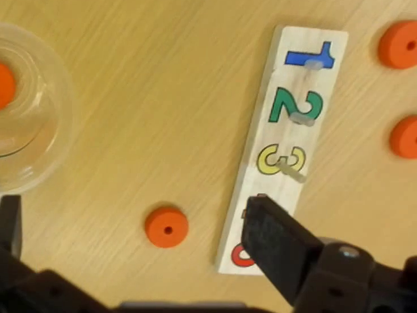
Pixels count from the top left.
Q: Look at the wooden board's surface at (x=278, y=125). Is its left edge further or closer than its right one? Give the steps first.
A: Normal (right, down, forward): (0.38, 0.34, -0.86)
Result: Closer
